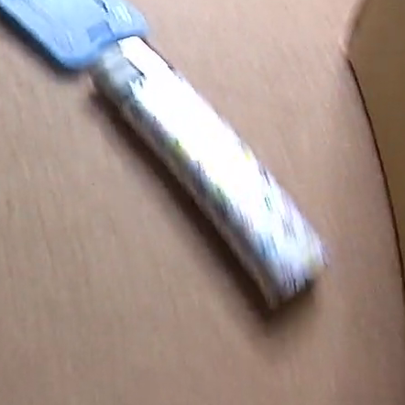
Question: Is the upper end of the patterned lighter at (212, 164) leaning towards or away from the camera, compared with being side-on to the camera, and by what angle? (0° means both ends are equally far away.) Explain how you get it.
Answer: Ends: upper (102, 49); lower (307, 290)
Axis, lower to upper (right, down, forward): (-0.62, -0.74, 0.27)
Result: 19° away

